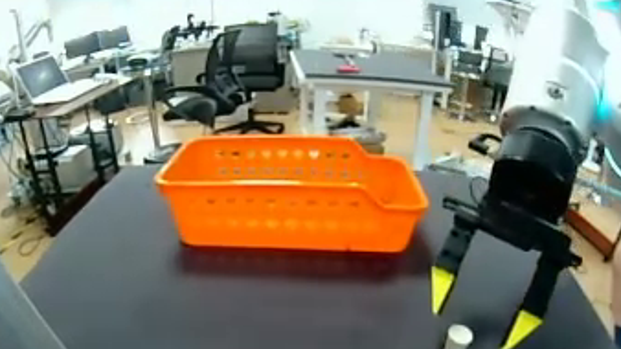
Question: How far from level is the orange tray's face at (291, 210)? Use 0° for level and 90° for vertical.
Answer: 81 degrees.

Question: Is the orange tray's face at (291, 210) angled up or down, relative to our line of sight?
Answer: Down.

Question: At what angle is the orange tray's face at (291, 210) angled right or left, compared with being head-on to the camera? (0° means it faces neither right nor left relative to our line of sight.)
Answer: 5 degrees left.

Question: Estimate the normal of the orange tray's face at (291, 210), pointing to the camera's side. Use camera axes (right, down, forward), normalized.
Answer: (-0.03, 0.54, -0.84)

